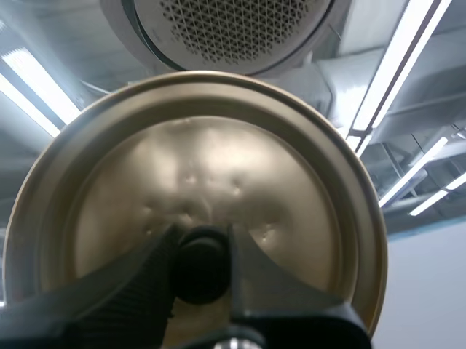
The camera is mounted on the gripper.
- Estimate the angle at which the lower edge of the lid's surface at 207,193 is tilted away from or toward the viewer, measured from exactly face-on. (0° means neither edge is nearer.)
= 0 degrees
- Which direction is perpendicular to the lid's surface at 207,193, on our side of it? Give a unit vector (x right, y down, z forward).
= [0.03, -0.06, -1.00]
